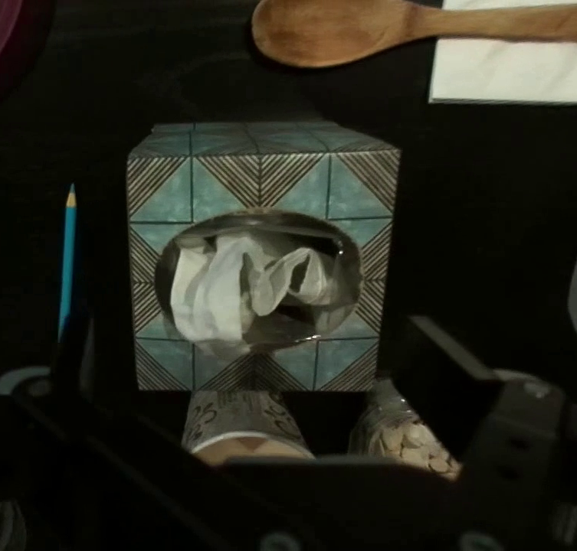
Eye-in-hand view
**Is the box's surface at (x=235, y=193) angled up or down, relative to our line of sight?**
Down.

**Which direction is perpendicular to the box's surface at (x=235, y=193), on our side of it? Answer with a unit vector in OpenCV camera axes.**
(0.15, 0.35, -0.92)

